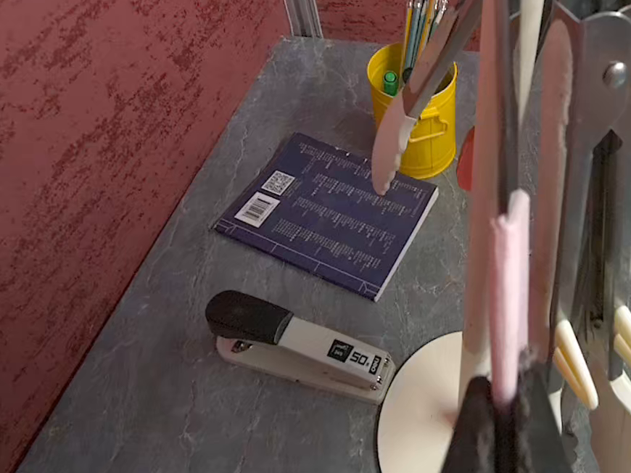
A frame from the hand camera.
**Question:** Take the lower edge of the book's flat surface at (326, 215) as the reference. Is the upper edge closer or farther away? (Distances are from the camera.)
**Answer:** farther away

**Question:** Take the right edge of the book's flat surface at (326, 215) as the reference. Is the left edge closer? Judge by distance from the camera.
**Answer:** no

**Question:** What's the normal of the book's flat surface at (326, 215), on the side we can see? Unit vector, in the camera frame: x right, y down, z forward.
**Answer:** (-0.22, -0.55, -0.81)

